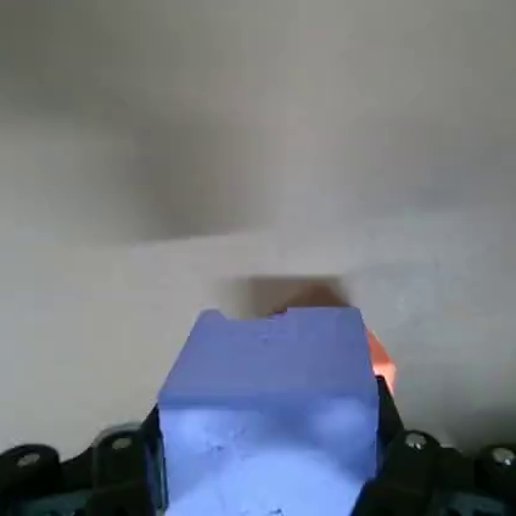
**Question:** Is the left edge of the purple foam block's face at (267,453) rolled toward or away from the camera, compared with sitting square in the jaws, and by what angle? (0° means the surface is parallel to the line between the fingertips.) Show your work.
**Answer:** Normal (right, down, forward): (-0.06, 0.17, -0.98)
Line between the fingertips: (0.99, 0.00, -0.11)
Result: toward by 3 deg

